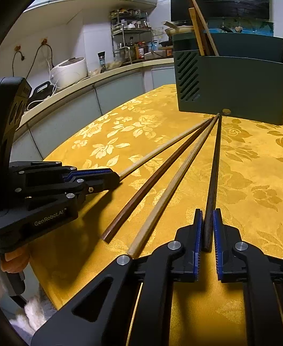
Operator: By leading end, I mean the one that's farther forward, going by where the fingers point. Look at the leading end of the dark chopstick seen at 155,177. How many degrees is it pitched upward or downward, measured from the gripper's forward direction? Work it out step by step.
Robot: Ends: upper 213,118; lower 103,240
Axis, lower to upper (right, down, forward): [0.62, -0.61, 0.49]
Fingers: [0.38, -0.25, 0.89]
Result: Up by 27°
